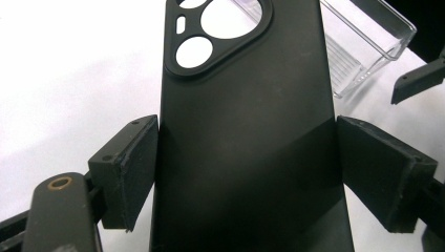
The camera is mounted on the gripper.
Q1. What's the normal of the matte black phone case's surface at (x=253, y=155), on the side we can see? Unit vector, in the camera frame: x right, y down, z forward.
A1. x=-0.11, y=-0.25, z=-0.96

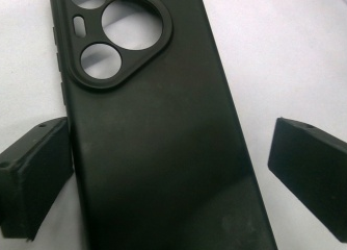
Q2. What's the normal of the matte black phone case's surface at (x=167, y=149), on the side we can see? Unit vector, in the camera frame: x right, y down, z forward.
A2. x=0.27, y=-0.23, z=-0.94

